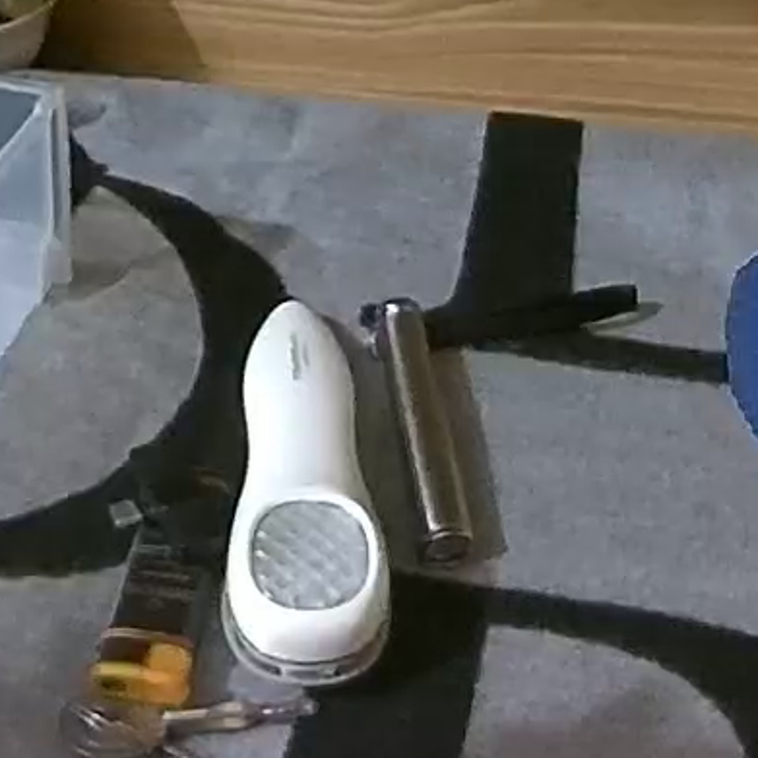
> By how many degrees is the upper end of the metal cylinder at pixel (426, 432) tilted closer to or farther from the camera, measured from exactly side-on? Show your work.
Ends: upper (393, 298); lower (457, 565)
Axis, lower to upper (right, down, forward): [-0.15, -0.70, 0.70]
Result: 42° farther
